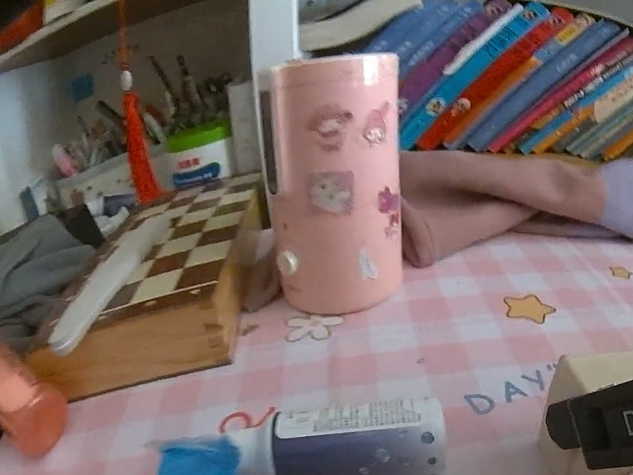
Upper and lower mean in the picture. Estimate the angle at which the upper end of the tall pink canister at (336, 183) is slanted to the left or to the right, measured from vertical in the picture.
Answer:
1 degree right
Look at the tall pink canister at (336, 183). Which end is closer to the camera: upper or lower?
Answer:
Upper
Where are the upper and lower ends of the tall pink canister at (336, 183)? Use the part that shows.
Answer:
(341, 55) and (338, 314)
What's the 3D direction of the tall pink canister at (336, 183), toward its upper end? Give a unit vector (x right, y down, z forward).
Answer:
(-0.06, -0.93, -0.37)
